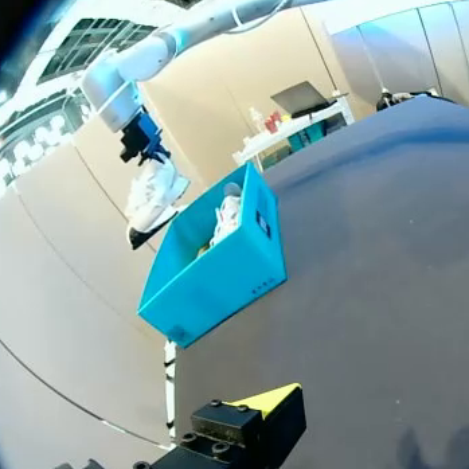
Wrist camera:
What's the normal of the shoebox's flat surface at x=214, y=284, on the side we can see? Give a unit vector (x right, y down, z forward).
[-0.02, 0.52, -0.85]
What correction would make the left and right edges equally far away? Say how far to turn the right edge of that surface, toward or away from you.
turn it away from me by 4°
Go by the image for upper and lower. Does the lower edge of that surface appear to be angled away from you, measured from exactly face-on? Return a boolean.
true
